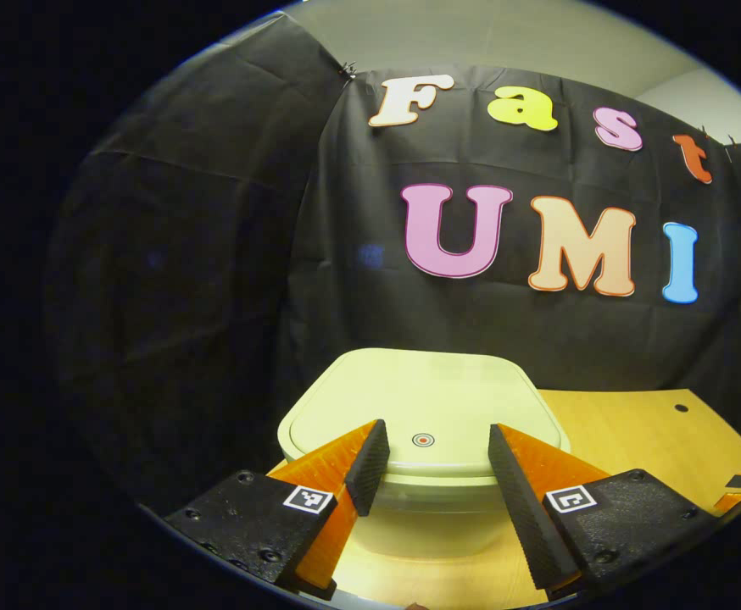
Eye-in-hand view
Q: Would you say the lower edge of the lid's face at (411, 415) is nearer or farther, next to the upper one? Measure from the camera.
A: nearer
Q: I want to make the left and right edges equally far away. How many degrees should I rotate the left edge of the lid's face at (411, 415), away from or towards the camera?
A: turn it 3 degrees away from the camera
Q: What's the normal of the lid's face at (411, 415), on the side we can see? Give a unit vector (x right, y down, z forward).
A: (0.01, -0.97, -0.25)
